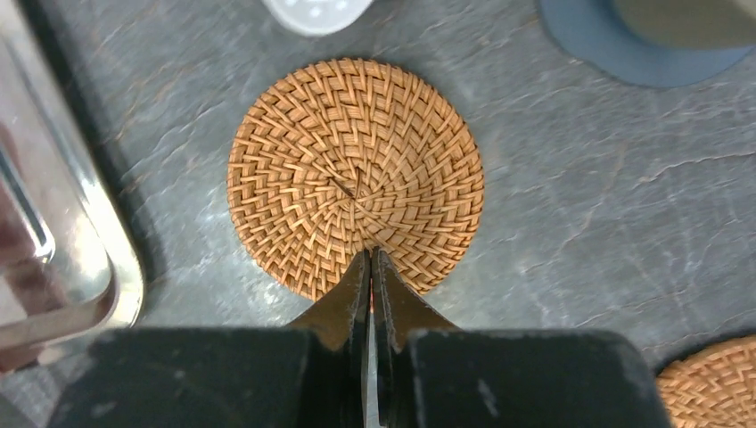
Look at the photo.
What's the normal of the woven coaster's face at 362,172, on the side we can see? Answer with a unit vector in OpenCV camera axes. (-0.03, 0.19, -0.98)
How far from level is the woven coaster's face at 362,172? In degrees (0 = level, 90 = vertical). 3°
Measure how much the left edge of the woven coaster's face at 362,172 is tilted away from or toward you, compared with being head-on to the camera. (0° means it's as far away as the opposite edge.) 4° away
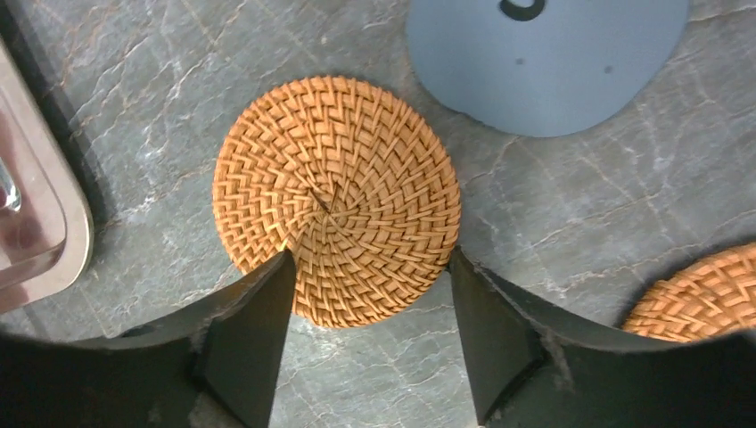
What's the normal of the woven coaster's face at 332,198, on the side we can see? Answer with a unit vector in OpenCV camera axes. (-0.13, 0.13, -0.98)
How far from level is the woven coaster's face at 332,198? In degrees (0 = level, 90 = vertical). 5°
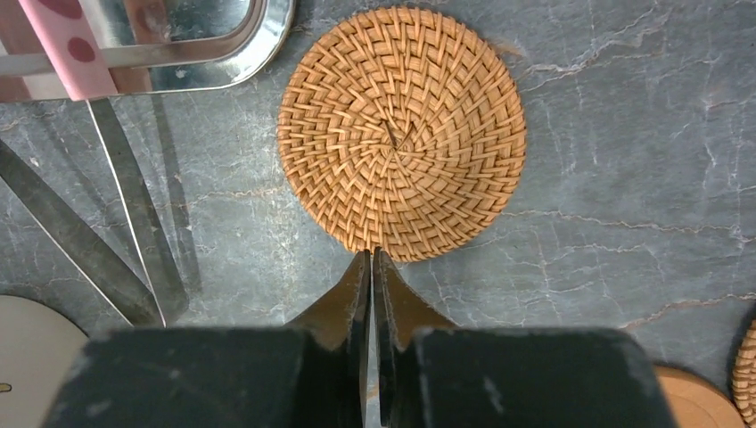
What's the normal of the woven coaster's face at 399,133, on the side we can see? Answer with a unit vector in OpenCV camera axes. (-0.12, 0.29, -0.95)
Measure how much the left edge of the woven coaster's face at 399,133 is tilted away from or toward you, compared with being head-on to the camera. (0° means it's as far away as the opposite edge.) 4° away
